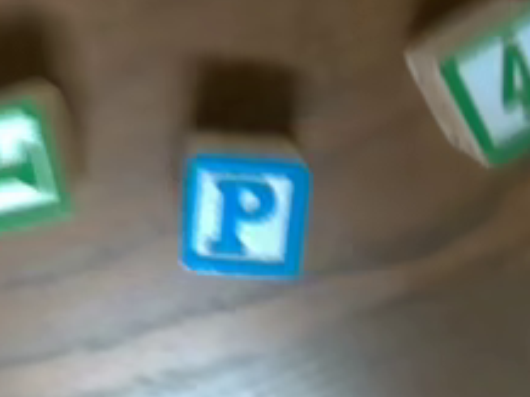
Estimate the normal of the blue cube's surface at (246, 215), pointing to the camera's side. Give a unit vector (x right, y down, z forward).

(0.09, 0.26, -0.96)

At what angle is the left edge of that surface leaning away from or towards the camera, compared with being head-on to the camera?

Towards the camera by 4 degrees.

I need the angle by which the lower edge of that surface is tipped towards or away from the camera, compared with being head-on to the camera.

Away from the camera by 16 degrees.

